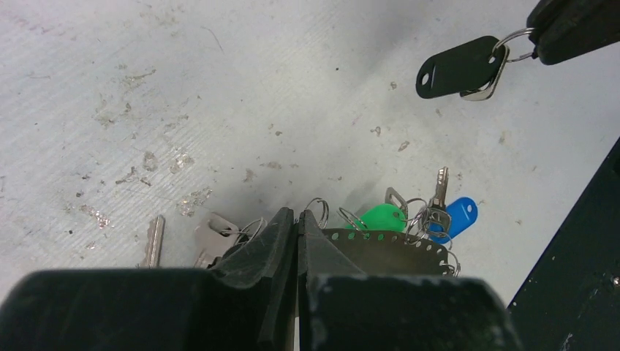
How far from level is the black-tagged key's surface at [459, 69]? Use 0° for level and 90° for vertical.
81 deg
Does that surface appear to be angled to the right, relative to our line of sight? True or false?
False
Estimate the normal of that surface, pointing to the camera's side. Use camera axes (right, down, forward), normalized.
(-0.88, 0.06, -0.47)
